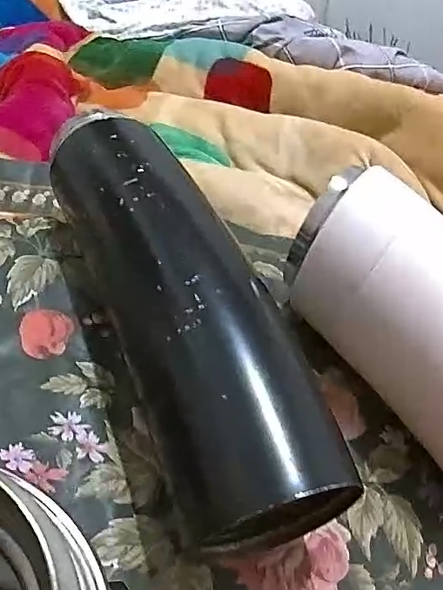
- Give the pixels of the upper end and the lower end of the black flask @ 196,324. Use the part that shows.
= 75,120 and 283,544
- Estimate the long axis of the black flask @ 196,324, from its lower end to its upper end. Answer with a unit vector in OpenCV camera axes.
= (-0.40, -0.72, 0.57)
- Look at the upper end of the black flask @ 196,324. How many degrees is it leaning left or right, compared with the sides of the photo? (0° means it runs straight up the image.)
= 26 degrees left
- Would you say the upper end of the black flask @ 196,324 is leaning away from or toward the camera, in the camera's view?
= away from the camera
